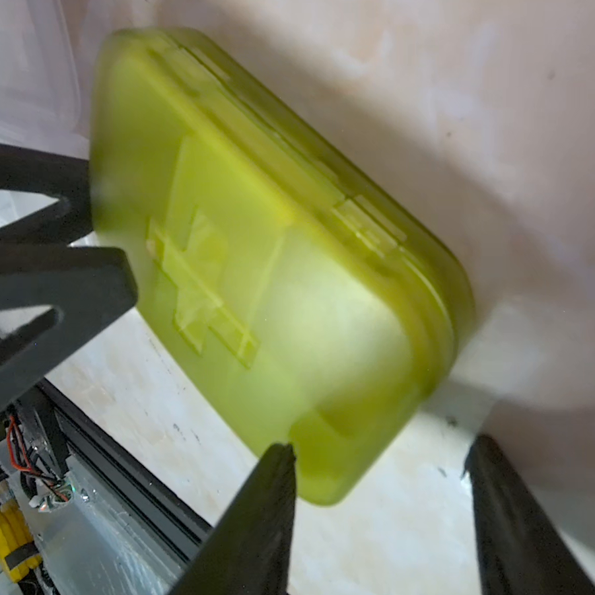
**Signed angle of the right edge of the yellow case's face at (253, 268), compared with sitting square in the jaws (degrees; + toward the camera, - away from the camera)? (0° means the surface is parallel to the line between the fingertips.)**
32

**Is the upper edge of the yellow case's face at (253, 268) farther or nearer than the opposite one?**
Nearer.

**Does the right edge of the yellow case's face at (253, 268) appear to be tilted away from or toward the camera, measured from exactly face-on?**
Toward.

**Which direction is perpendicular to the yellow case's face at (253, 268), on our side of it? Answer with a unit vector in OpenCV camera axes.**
x=-0.67, y=0.38, z=-0.64

